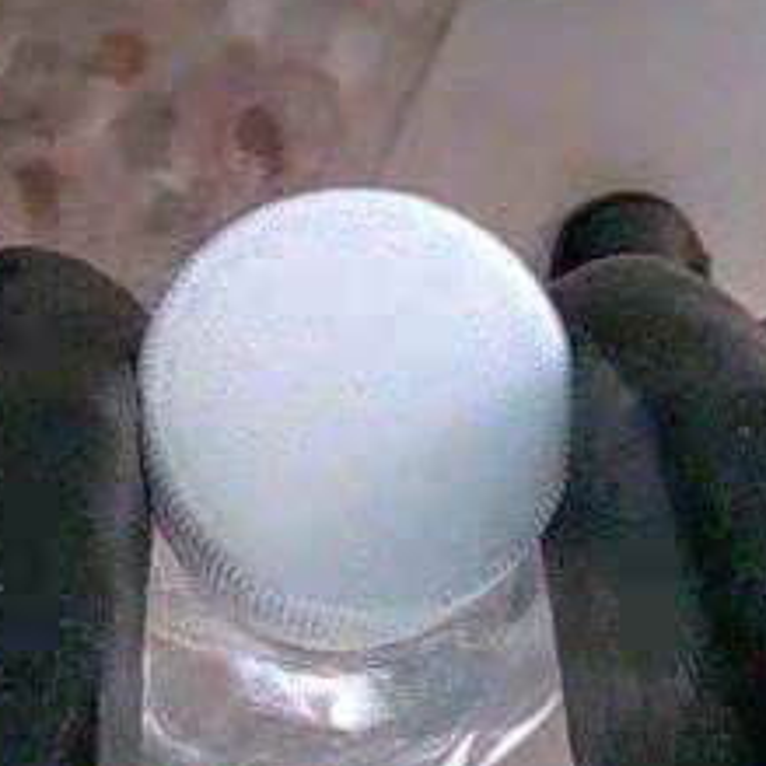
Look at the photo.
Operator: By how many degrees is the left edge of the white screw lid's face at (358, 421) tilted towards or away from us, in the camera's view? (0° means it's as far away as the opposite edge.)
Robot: Towards us by 8 deg.
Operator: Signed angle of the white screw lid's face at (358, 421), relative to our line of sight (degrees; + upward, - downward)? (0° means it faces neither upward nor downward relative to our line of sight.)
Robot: 5
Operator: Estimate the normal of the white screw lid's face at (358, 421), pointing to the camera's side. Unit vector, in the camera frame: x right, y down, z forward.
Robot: [0.15, -0.11, -0.98]
